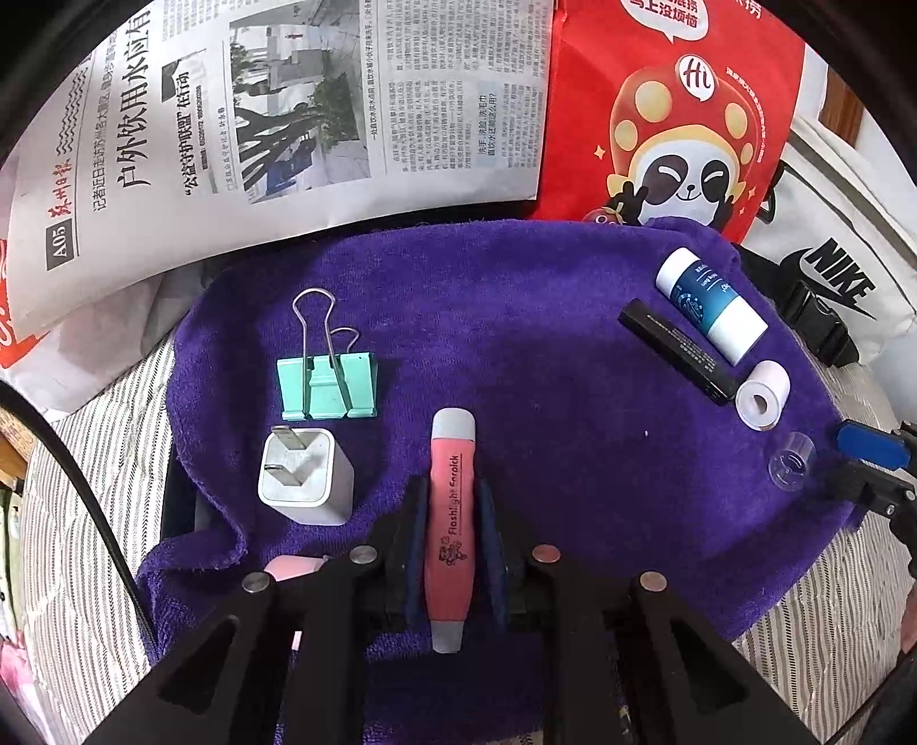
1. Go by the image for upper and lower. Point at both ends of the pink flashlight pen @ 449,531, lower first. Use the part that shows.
444,653 and 454,408
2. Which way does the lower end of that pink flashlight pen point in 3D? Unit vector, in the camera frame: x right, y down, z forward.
x=-0.03, y=0.82, z=-0.57
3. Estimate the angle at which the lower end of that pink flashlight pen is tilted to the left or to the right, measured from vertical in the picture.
2° to the left
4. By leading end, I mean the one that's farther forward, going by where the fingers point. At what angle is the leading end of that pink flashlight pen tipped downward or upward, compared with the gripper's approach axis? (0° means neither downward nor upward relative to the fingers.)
44° upward
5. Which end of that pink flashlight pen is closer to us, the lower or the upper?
the lower end
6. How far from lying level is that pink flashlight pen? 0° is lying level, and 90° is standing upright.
1°
